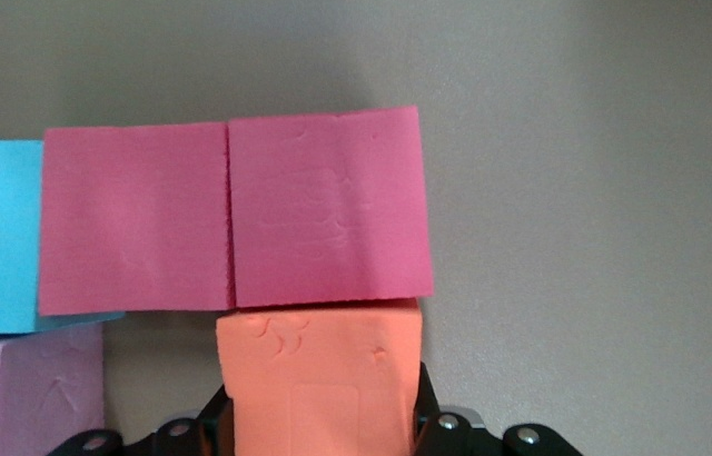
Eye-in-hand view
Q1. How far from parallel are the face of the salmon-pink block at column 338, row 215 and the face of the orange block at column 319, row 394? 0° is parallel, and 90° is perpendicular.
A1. 8°

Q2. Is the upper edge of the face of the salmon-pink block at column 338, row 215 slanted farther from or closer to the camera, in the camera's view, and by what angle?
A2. farther by 7°

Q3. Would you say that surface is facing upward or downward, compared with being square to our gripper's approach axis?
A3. up

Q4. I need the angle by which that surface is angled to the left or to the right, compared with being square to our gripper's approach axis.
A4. left by 1°

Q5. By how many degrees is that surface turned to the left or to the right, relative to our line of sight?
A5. left by 3°

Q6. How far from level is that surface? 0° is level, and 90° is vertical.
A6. 2°

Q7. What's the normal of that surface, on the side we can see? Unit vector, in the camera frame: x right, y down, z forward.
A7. (-0.01, -0.10, -1.00)

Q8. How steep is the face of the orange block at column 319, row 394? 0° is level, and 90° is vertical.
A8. 7°

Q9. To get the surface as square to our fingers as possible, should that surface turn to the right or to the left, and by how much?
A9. turn it right by 4°

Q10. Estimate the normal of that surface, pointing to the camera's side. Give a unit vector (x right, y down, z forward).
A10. (-0.06, 0.03, -1.00)

